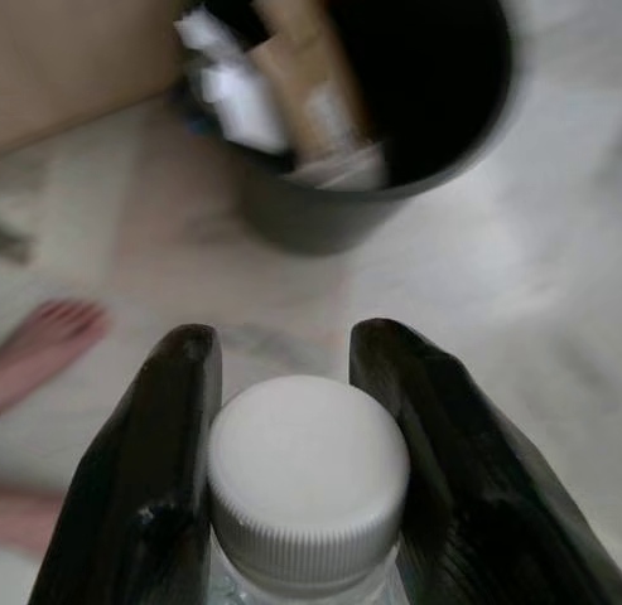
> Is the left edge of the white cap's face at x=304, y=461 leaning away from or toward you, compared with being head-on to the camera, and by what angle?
2° toward me
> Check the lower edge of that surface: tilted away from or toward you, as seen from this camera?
toward me
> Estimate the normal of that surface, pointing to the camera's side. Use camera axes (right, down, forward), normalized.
x=0.02, y=-0.78, z=-0.63
